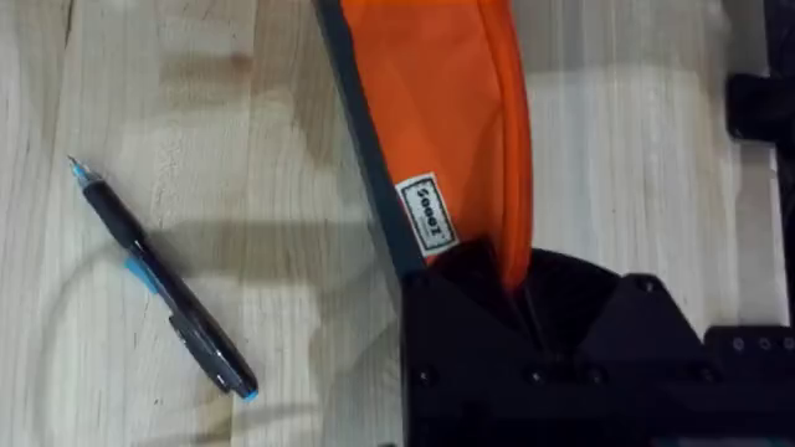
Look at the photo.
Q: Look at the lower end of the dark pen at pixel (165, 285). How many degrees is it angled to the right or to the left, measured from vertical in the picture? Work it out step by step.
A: Ends: lower (250, 401); upper (71, 156)
Result: right by 36°
